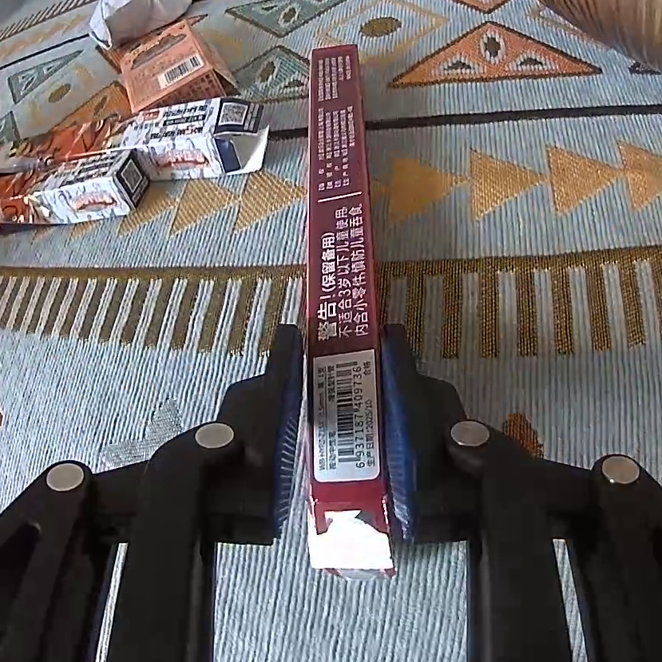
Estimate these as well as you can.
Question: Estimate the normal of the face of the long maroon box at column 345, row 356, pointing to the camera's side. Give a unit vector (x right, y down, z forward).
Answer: (-0.27, -0.41, -0.87)

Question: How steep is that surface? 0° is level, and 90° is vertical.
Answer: 4°.

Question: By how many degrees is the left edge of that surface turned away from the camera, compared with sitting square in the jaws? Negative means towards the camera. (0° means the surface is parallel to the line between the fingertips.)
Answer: 15

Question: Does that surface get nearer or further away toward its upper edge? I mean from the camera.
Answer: Further away.

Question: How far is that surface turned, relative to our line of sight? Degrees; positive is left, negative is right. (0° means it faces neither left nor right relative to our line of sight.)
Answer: 15

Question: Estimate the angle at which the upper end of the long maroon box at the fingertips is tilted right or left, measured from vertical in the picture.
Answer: Left by 2°.

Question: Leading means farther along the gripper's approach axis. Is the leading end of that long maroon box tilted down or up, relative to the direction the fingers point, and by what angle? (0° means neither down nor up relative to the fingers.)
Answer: Up by 36°.

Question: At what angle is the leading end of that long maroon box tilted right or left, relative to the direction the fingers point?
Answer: Left by 1°.

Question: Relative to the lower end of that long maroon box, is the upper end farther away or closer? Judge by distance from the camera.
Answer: Farther away.

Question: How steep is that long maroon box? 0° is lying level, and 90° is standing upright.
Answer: 3°.

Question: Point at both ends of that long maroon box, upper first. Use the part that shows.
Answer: column 335, row 46 and column 349, row 576

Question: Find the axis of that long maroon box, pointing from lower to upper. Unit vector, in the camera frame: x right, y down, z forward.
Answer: (-0.01, -0.91, 0.42)

